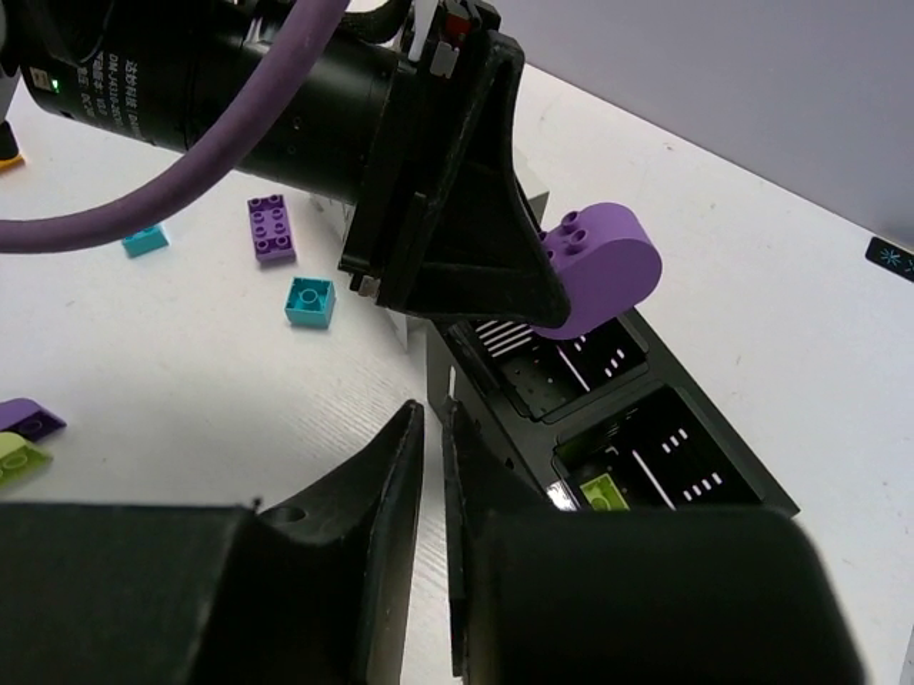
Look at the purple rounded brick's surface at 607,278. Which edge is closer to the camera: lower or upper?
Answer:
Upper.
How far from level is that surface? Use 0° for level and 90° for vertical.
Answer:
70°.
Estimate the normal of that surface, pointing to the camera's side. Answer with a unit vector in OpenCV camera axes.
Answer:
[0.01, 0.67, -0.74]
